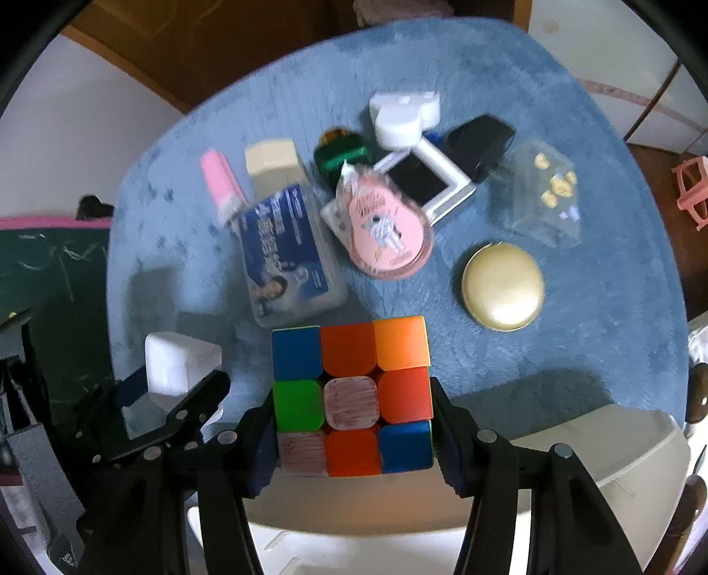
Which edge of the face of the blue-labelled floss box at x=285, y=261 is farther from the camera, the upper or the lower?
The upper edge

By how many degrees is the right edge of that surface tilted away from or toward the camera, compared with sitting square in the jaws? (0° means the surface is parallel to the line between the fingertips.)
Toward the camera by 13°

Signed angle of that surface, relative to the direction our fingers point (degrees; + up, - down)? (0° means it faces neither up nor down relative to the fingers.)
17

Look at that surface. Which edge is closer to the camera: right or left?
The right edge

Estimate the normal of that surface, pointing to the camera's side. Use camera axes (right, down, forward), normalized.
x=-0.24, y=-0.13, z=-0.96

